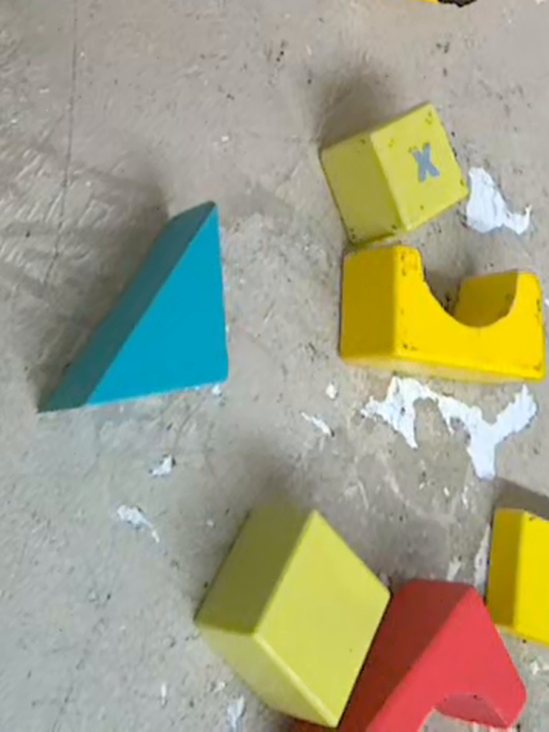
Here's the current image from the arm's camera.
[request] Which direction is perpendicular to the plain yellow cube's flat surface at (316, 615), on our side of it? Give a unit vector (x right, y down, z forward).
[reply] x=0.53, y=-0.05, z=-0.85
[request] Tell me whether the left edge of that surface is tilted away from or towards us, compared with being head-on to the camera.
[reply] towards
